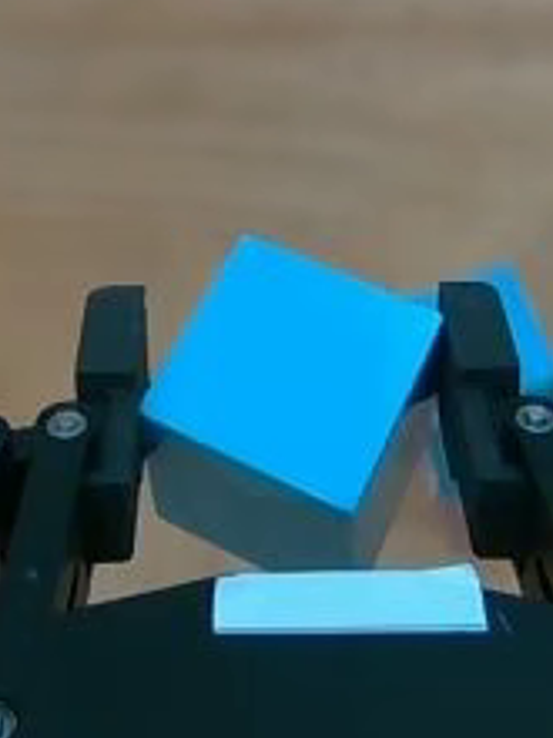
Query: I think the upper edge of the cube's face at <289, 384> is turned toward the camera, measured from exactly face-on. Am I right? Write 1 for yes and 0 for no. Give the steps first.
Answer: Normal (right, down, forward): (-0.03, -0.48, -0.88)
Result: 0
